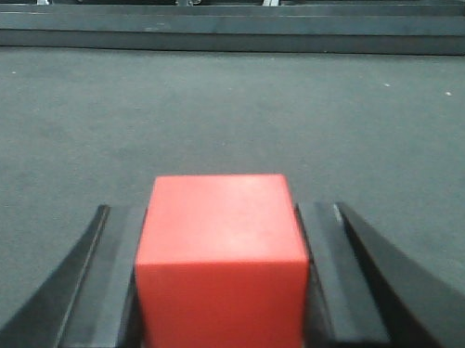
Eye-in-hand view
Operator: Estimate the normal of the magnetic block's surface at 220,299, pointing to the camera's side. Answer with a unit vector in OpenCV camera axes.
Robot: (0.02, 0.42, -0.91)
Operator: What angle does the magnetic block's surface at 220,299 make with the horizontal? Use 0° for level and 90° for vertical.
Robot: 82°
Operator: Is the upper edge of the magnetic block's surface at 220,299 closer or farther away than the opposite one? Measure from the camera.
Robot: closer
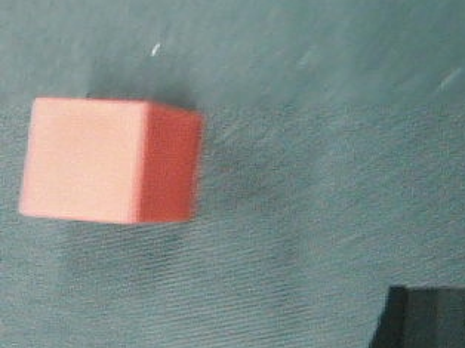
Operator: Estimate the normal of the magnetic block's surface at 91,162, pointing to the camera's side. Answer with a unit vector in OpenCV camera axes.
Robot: (-0.39, -0.06, -0.92)
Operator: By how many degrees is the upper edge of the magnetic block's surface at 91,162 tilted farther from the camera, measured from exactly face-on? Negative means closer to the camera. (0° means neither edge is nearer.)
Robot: 5
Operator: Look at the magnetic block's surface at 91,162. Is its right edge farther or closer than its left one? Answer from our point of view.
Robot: closer
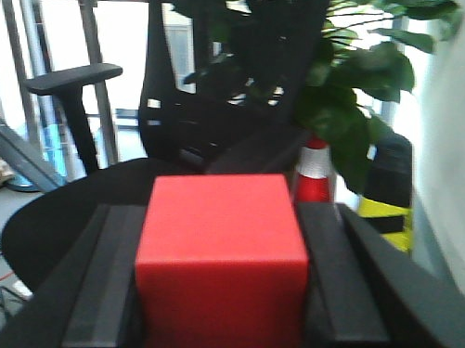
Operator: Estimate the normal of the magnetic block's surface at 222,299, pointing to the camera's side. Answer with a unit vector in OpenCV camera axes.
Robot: (0.03, 0.51, -0.86)
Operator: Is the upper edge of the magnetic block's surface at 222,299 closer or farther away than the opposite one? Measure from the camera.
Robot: closer
